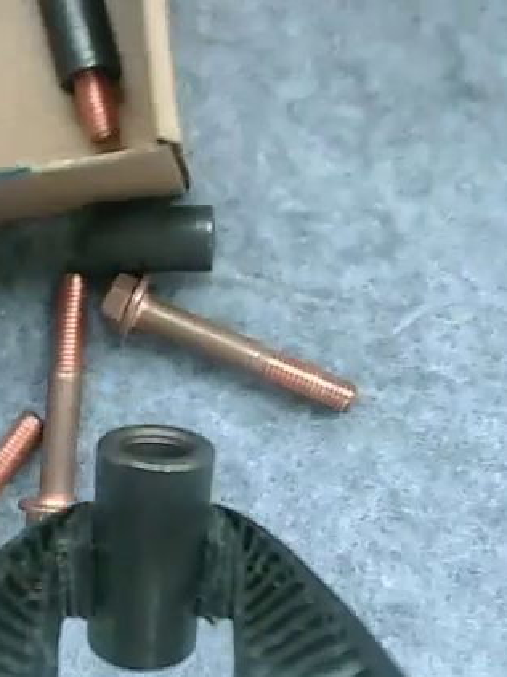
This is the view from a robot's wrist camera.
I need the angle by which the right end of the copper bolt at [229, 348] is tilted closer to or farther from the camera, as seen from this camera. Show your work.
Ends: right [354, 403]; left [105, 293]
Axis, left to right (right, down, forward): (0.91, 0.40, 0.08)
Result: 3° farther
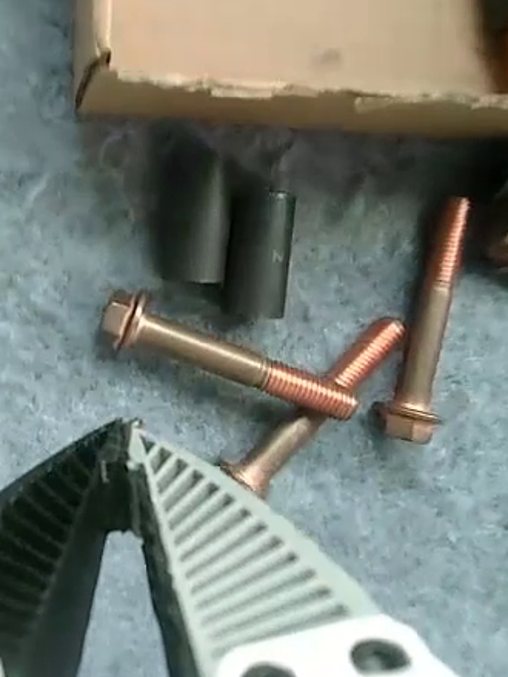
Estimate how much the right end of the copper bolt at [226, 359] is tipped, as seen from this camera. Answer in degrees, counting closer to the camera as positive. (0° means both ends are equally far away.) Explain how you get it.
Ends: right [356, 409]; left [103, 312]
Axis, left to right (right, down, forward): (0.89, 0.35, 0.30)
Result: -17
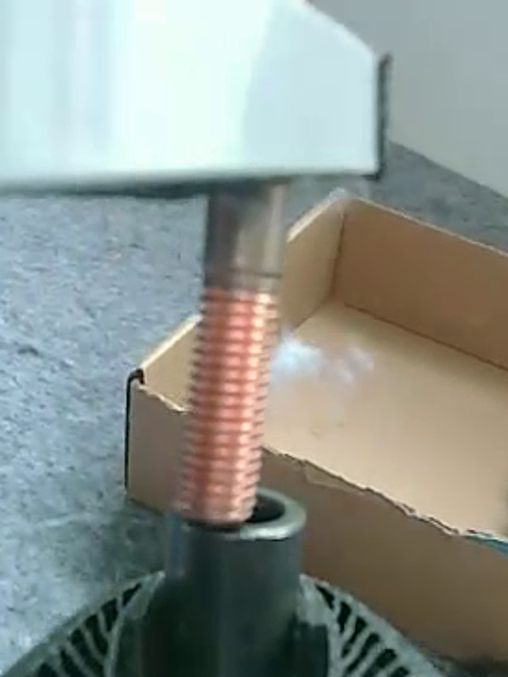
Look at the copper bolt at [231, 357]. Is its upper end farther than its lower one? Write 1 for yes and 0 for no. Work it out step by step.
Ends: upper [253, 182]; lower [210, 524]
Axis, lower to upper (right, down, forward): (0.13, -0.98, -0.14)
Result: 0
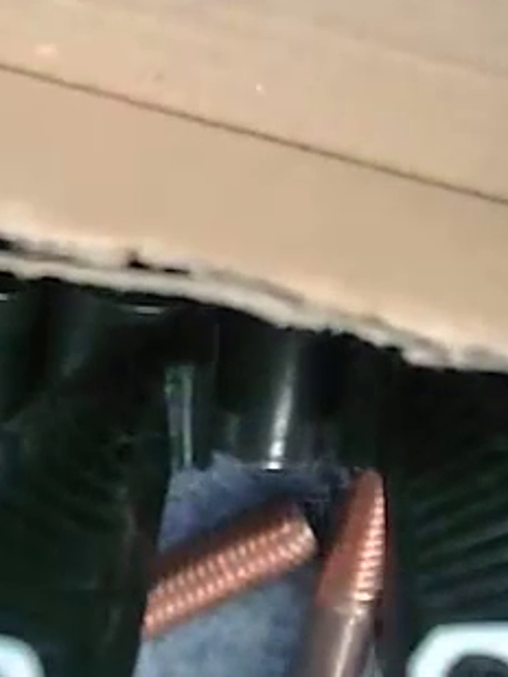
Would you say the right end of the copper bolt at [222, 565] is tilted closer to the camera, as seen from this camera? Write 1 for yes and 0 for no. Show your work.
Ends: right [306, 521]; left [133, 610]
Axis, left to right (right, down, forward): (0.87, -0.45, -0.22)
Result: 1
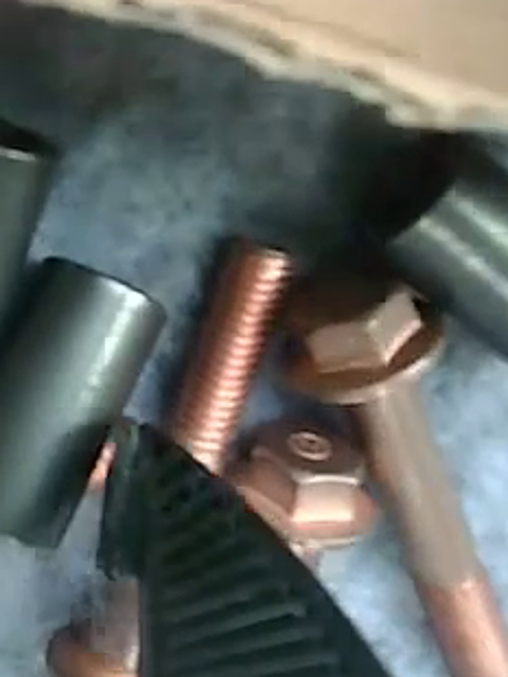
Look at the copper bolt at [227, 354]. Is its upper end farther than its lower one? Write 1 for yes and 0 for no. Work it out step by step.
Ends: upper [265, 245]; lower [189, 463]
Axis, lower to upper (right, down, forward): (0.32, -0.93, -0.19)
Result: 0
